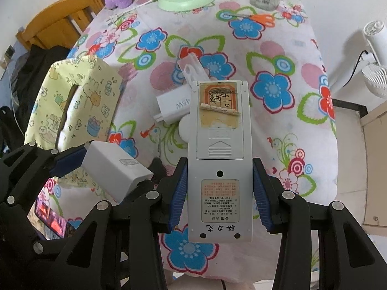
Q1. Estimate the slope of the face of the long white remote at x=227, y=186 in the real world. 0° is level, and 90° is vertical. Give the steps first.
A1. Normal (right, down, forward): [-0.20, -0.14, -0.97]
Up: [-0.15, -0.22, -0.96]
Result: 5 degrees

